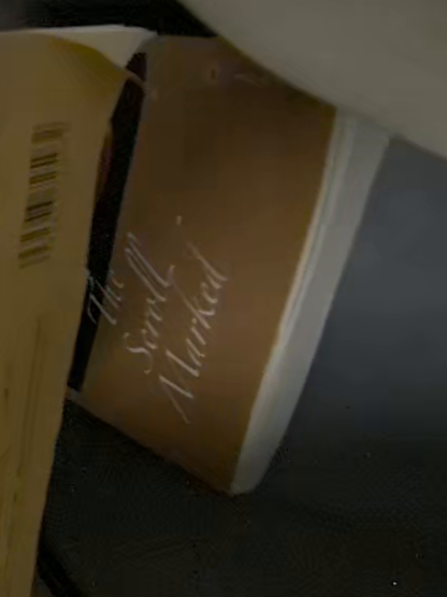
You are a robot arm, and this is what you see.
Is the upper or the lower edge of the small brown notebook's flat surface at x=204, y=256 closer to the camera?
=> Upper
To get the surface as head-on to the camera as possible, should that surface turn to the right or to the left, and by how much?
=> Turn it right by 27 deg
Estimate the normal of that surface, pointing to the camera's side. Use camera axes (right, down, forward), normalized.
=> x=-0.44, y=0.16, z=-0.88
